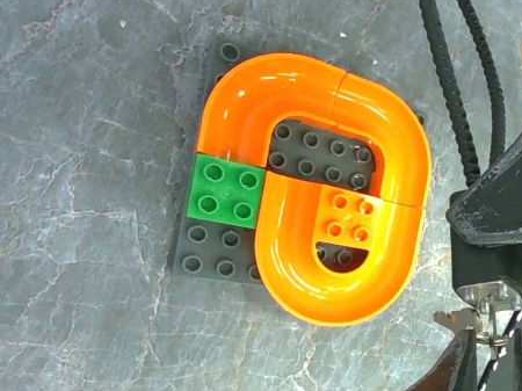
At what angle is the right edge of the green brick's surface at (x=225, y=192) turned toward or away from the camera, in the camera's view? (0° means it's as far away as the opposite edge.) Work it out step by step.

Normal (right, down, forward): (0.17, 0.01, -0.98)
Result: 7° away.

